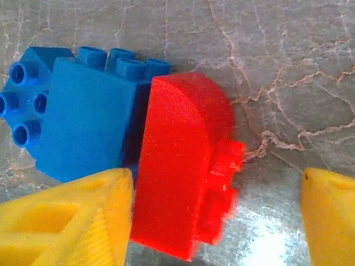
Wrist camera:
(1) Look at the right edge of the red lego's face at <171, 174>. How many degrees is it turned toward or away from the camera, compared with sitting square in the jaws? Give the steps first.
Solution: Normal (right, down, forward): [-0.35, 0.25, -0.90]
Line between the fingertips: [0.99, 0.01, -0.11]
Result: Toward by 14 degrees
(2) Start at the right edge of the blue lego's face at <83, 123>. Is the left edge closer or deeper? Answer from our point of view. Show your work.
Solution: Normal (right, down, forward): [-0.47, 0.19, -0.86]
Result: Deeper
